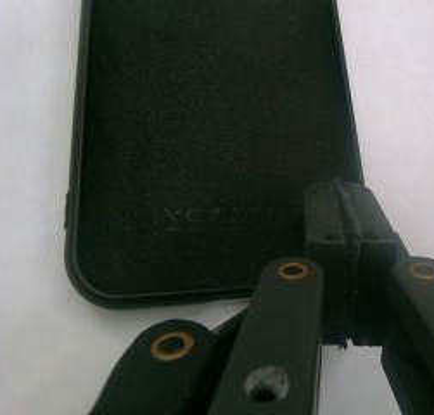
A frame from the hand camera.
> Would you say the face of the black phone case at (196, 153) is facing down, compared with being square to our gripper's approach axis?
Nope.
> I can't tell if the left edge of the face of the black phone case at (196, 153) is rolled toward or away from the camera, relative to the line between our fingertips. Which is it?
Toward the camera.
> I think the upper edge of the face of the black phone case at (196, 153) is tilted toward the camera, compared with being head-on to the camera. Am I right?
Nope.
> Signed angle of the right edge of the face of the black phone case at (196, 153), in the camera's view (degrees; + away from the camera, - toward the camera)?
6
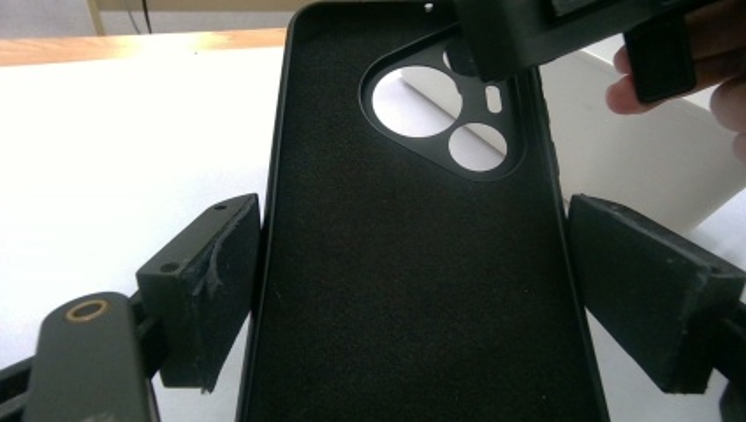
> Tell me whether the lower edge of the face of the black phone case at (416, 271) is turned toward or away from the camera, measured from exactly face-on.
Toward the camera.
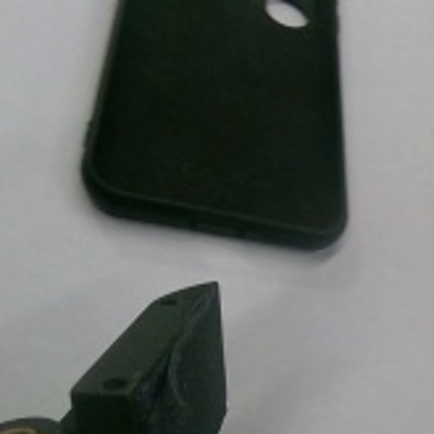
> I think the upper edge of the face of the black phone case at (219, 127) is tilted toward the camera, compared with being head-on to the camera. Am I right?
Nope.
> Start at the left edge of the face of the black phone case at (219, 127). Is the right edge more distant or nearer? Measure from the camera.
More distant.
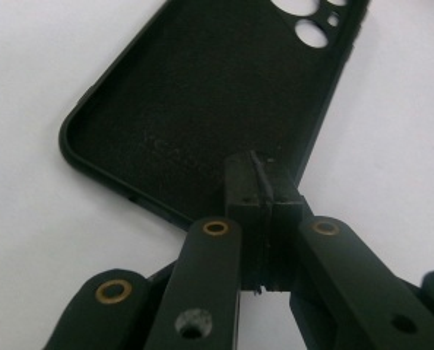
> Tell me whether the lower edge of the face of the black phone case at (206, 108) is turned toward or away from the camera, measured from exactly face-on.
Toward the camera.
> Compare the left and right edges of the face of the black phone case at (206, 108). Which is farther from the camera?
The right edge.
